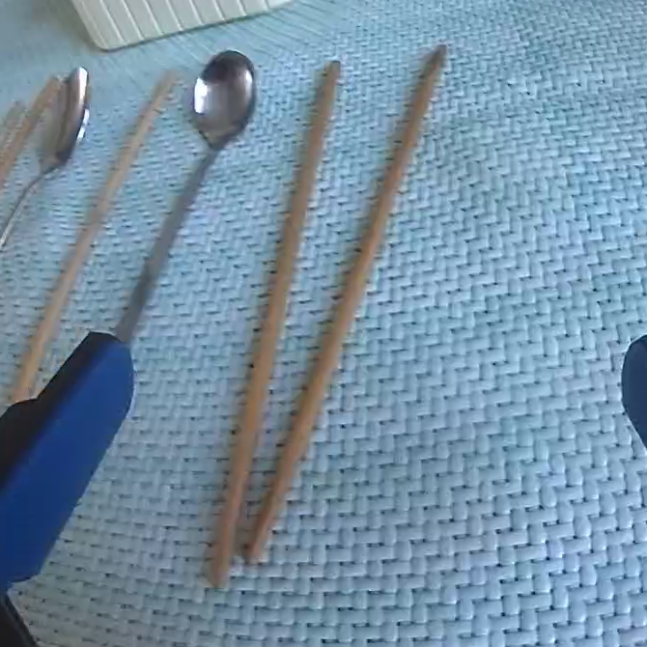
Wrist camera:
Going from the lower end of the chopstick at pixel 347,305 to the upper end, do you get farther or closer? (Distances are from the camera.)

farther

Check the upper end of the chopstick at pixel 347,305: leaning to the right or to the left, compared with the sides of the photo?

right

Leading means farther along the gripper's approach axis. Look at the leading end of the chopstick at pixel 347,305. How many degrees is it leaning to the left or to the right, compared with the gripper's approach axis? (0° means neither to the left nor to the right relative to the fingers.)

right by 19°

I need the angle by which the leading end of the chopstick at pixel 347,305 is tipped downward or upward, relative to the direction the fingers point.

up by 34°

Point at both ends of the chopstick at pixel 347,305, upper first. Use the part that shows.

440,44 and 252,561

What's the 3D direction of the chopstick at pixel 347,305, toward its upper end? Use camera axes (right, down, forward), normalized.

[0.33, -0.86, 0.39]

